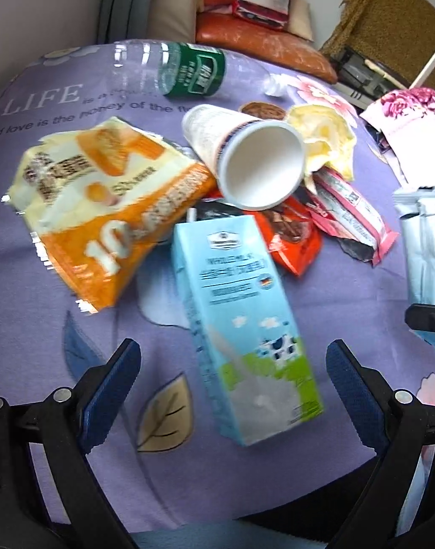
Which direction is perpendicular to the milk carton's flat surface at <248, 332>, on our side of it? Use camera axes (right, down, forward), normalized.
(0.24, -0.35, -0.90)
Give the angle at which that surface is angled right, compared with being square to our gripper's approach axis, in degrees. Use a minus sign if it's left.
20
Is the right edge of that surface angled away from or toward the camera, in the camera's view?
Away
